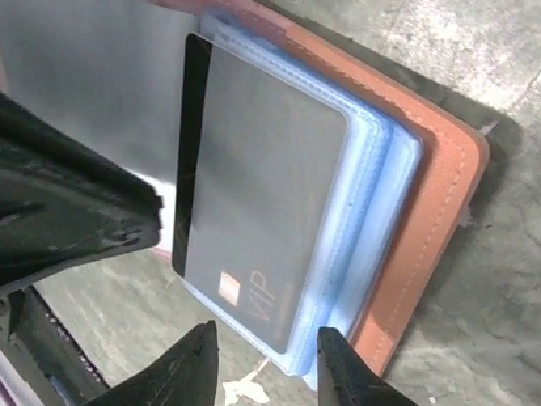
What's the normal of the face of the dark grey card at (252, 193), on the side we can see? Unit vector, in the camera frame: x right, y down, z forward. (-0.65, 0.35, -0.68)
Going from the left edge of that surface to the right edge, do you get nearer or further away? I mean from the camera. nearer
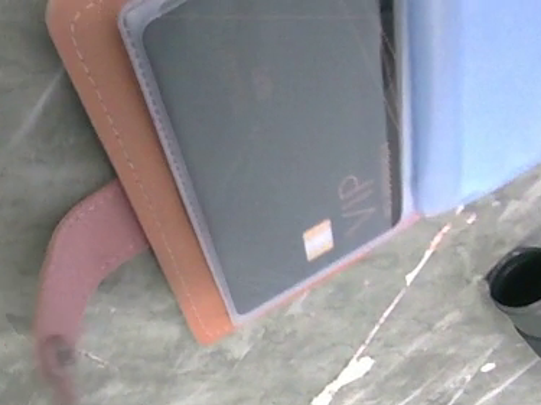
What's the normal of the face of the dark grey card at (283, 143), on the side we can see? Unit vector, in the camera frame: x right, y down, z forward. (0.51, 0.46, -0.72)
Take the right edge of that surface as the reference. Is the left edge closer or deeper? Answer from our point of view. closer
